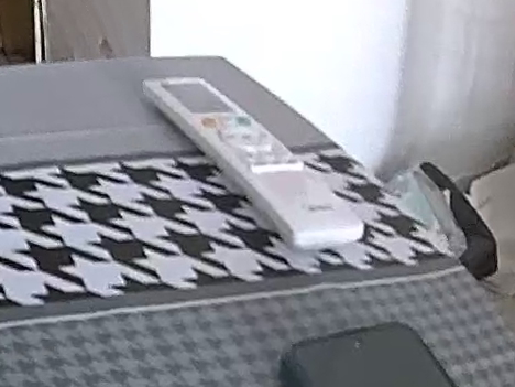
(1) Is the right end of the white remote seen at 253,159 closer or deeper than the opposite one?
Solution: closer
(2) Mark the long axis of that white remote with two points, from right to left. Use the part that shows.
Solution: 347,257 and 151,70
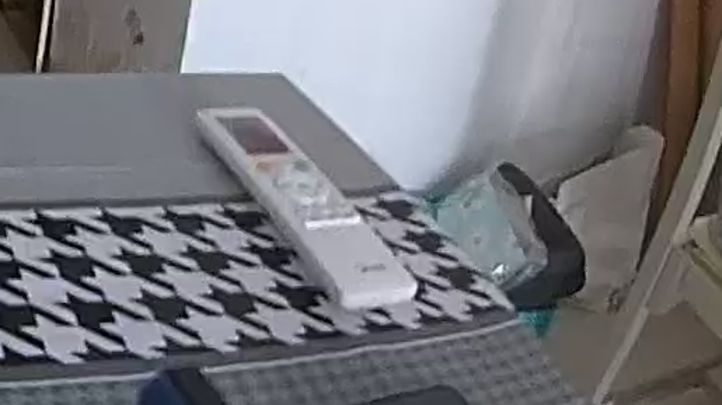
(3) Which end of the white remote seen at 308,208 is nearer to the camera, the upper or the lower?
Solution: lower
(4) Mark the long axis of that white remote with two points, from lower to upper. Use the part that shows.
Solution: 397,324 and 213,97
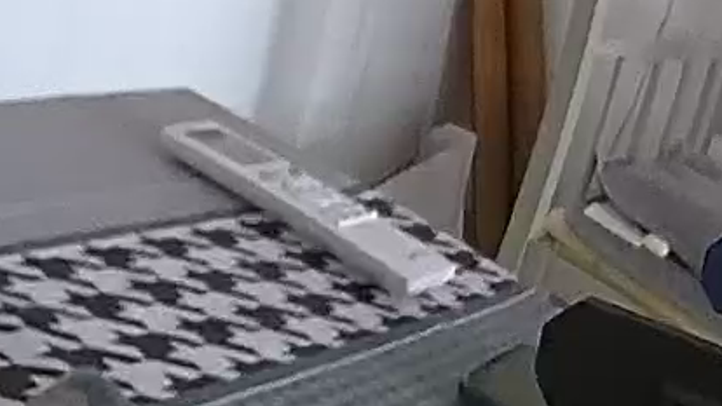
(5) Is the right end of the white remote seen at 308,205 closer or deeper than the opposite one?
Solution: closer
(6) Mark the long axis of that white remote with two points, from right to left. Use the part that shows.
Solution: 446,294 and 167,120
